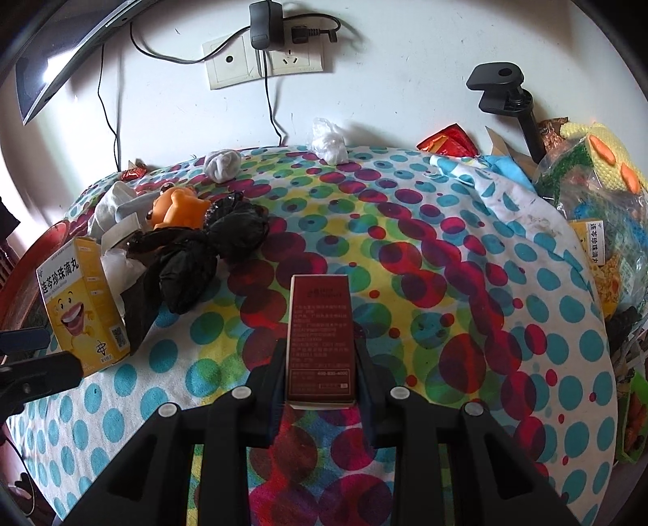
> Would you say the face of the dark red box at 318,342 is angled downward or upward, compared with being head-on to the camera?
Up.
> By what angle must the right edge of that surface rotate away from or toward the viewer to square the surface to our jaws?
Turn it away from the viewer by 2 degrees.
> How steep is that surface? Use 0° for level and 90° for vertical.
4 degrees.
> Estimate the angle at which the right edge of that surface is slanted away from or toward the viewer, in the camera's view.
Toward by 2 degrees.
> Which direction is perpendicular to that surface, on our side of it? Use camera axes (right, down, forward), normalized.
x=-0.02, y=-0.66, z=-0.75
